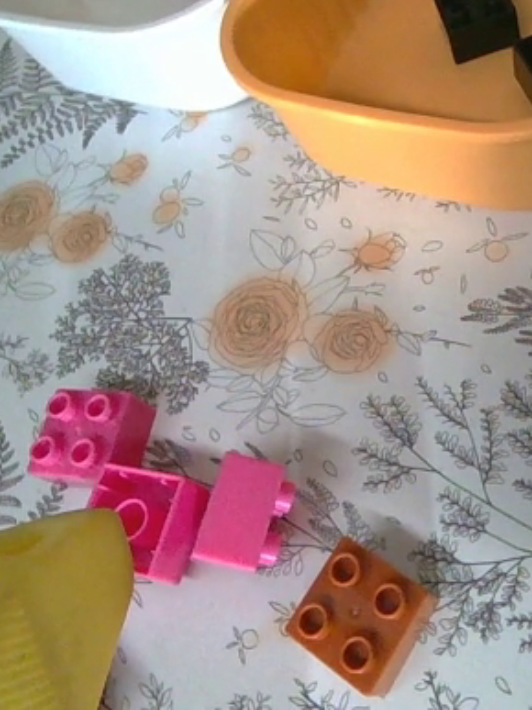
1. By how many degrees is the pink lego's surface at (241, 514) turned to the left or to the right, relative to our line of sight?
to the left by 5 degrees
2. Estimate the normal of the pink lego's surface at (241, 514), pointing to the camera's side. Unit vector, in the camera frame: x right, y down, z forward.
[-0.05, -0.31, -0.95]
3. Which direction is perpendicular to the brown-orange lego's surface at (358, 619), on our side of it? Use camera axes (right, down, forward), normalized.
[-0.39, -0.42, -0.82]
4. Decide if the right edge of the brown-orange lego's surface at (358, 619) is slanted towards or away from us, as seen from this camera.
towards us
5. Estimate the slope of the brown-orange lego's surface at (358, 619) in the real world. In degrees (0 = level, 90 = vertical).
2 degrees
